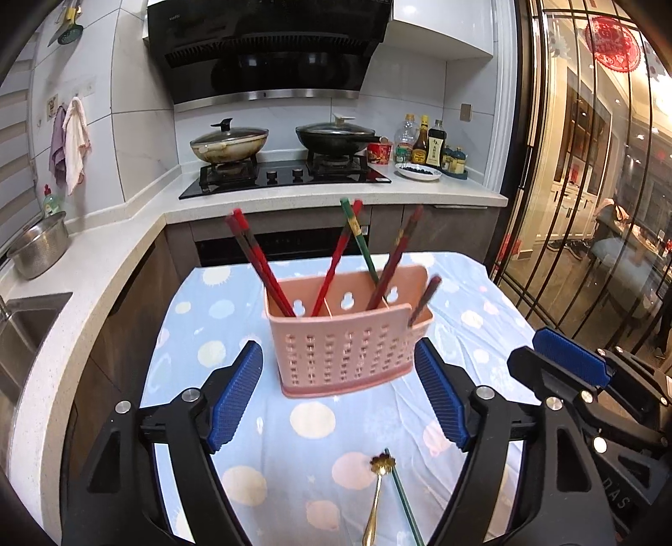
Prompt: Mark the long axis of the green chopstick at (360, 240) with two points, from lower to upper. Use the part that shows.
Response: (377, 284) and (342, 197)

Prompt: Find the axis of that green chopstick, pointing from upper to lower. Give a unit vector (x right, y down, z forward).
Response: (0.37, 0.72, 0.60)

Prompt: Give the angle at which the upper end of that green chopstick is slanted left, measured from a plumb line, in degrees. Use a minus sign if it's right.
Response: 24

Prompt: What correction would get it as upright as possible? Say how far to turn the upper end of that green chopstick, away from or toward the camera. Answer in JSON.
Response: {"turn": "away", "degrees": 8}

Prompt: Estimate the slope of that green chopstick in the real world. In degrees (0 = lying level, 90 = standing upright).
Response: 65°

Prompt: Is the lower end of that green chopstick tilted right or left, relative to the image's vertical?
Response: right

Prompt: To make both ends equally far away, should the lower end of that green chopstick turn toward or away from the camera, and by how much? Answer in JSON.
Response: {"turn": "toward", "degrees": 33}

